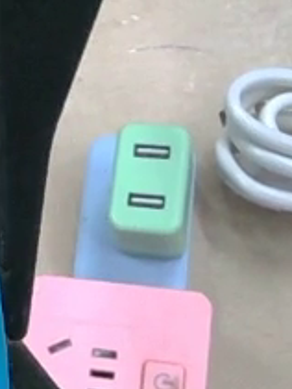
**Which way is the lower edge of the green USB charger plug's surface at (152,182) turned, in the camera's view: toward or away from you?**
Toward

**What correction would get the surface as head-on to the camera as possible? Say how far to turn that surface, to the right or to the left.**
Turn it left by 2 deg

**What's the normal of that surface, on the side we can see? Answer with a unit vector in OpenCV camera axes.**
(0.02, -0.25, -0.97)

